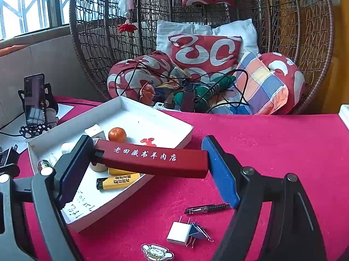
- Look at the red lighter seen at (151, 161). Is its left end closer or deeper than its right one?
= deeper
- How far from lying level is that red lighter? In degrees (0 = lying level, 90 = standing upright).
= 1 degree
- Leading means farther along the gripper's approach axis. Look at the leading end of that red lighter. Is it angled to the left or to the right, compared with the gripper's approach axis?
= left
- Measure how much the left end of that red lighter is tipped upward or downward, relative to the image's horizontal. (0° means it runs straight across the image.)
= up by 8 degrees
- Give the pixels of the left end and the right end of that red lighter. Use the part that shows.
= (93, 150) and (209, 166)
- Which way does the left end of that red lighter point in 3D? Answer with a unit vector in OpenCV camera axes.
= (-0.99, -0.08, 0.09)
